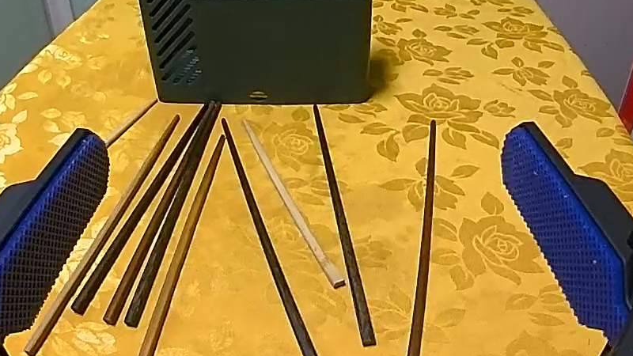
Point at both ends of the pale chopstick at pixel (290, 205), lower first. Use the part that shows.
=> (339, 288) and (243, 120)
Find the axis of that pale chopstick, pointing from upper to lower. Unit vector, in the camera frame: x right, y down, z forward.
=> (0.41, 0.63, -0.66)
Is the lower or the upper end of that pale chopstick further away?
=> Upper
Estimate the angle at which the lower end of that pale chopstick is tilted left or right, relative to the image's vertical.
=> Right by 30°
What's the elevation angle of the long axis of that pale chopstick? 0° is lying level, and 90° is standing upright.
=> 1°
